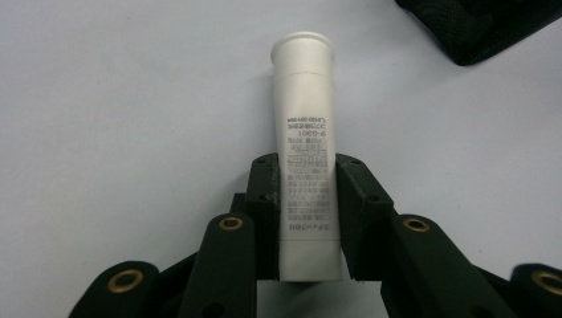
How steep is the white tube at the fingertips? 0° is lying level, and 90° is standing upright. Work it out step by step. Ends: upper (x=301, y=32); lower (x=312, y=280)
Axis, lower to upper (right, down, forward): [-0.02, -0.96, 0.26]
Up: [0.00, -0.36, -0.93]
Result: 6°
